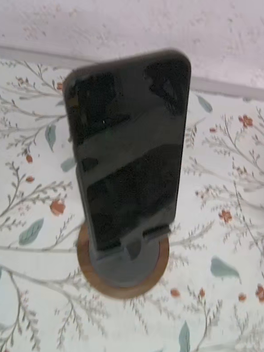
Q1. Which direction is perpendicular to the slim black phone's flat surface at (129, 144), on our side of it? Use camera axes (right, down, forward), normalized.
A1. [0.36, 0.66, -0.66]

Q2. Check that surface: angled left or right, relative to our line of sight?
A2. Right

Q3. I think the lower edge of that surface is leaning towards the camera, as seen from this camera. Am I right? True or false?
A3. False

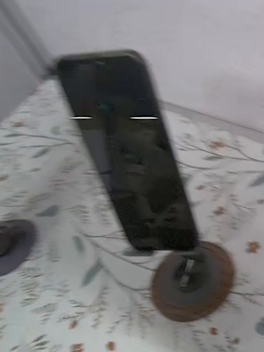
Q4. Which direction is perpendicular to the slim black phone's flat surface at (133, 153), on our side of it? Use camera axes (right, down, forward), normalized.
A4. [-0.47, 0.39, -0.79]

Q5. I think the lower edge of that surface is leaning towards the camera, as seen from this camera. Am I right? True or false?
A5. False

